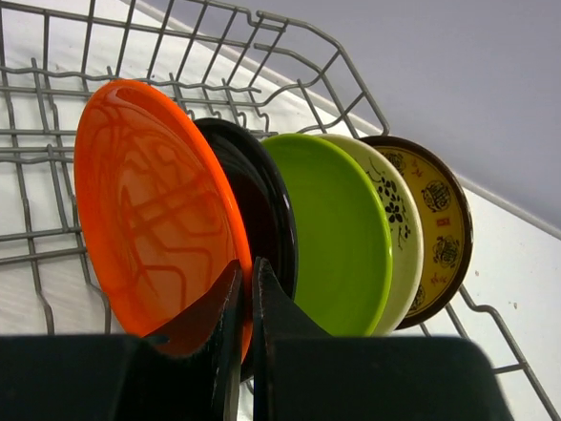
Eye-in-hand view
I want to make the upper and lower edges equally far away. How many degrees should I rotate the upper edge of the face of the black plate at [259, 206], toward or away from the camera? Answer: turn it 7° toward the camera
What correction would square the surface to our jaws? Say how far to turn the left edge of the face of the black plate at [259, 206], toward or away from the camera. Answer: turn it 40° toward the camera
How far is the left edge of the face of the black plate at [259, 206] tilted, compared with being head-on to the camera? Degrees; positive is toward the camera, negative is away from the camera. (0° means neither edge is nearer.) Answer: -41
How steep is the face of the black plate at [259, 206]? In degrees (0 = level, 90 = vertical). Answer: 73°
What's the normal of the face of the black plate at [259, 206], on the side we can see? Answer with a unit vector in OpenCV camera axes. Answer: x=-0.62, y=-0.09, z=-0.78
